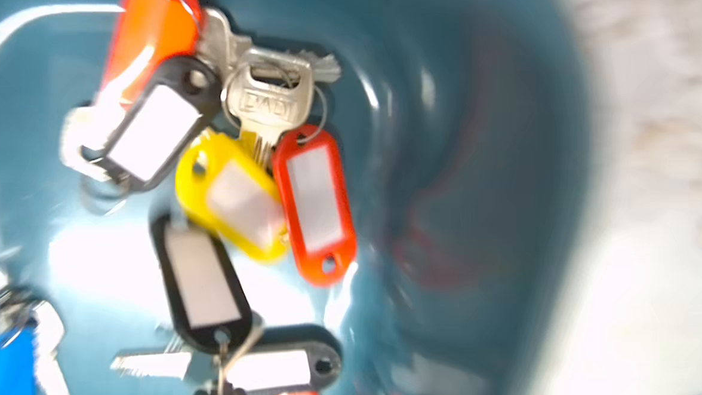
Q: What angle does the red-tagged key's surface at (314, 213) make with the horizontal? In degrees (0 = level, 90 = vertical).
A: 10°.
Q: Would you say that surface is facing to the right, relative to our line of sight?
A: Yes.
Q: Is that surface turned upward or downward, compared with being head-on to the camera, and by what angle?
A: 17° downward.
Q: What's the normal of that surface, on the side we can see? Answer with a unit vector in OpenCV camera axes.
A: x=0.36, y=0.25, z=-0.90
